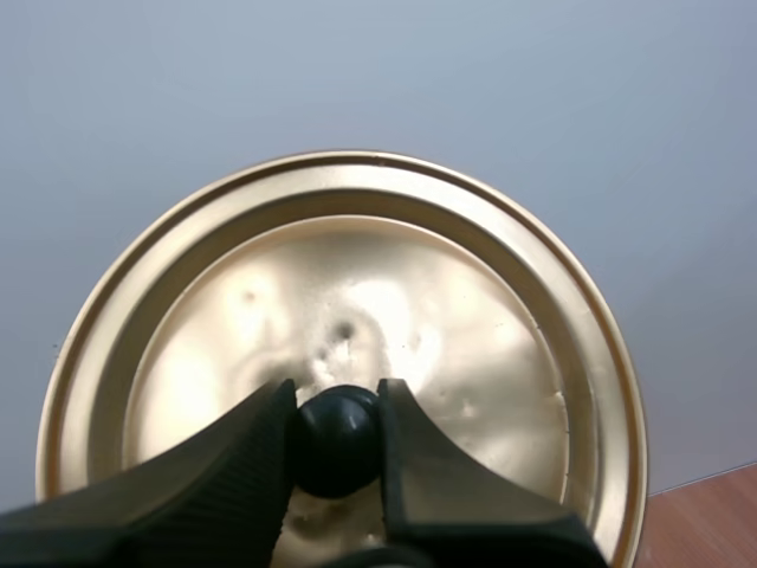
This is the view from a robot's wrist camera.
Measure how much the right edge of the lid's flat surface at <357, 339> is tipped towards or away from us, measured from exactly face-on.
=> Towards by 4°
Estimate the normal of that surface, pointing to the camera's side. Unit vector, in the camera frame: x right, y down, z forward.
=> [-0.02, -0.22, -0.98]
